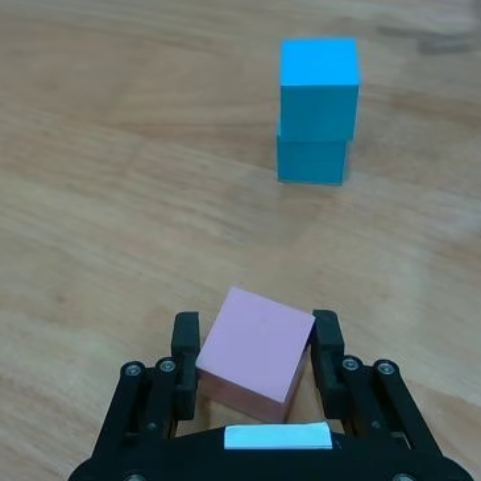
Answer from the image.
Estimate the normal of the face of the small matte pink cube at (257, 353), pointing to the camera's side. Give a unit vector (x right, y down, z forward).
[0.01, -0.54, -0.84]
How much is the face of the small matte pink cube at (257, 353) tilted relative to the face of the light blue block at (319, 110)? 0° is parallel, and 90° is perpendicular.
89 degrees
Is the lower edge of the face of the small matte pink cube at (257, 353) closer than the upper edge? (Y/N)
Y
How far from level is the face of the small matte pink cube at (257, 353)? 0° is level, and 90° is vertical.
5 degrees
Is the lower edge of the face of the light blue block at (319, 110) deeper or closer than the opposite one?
deeper
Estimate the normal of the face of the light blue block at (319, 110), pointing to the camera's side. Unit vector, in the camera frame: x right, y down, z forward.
[-0.10, 0.85, -0.52]
